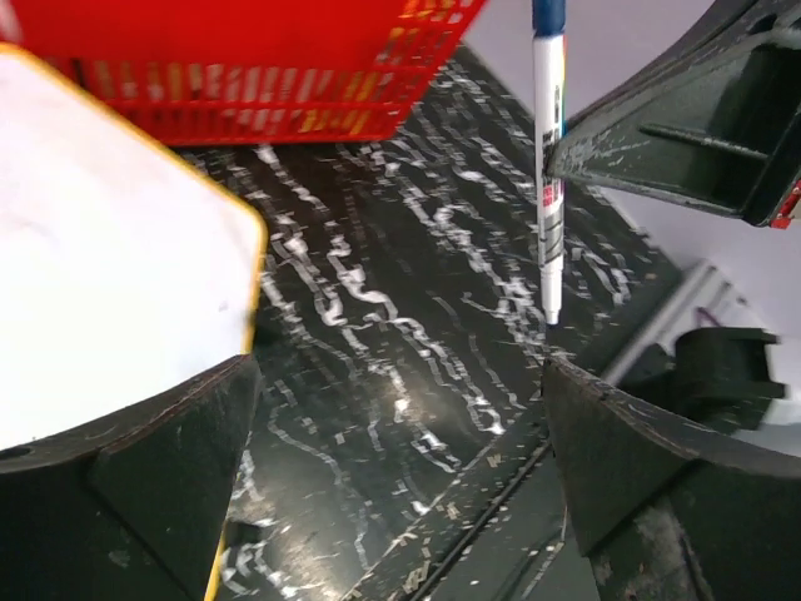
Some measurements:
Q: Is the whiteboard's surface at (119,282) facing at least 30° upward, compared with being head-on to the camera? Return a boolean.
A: false
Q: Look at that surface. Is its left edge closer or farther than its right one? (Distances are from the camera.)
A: closer
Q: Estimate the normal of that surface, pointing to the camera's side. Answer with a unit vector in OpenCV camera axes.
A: x=0.86, y=-0.20, z=-0.47
